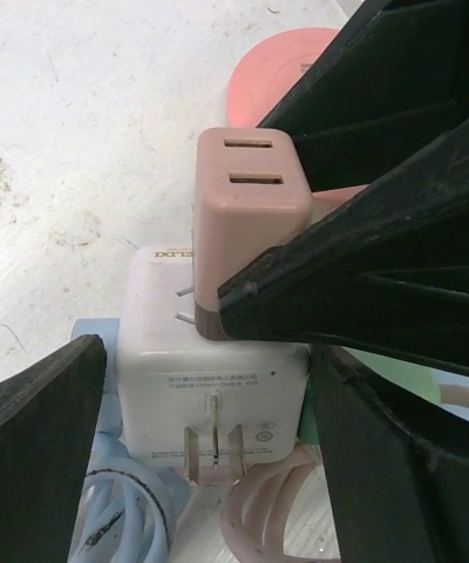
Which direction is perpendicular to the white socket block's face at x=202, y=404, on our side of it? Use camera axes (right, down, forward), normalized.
(0.05, 0.52, -0.85)

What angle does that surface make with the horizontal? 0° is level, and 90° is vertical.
49 degrees

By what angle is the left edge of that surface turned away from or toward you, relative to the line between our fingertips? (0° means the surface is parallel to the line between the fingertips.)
toward me by 3 degrees

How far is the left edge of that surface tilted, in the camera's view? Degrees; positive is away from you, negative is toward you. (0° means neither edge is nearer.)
0

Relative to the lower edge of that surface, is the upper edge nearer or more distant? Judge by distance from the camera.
nearer

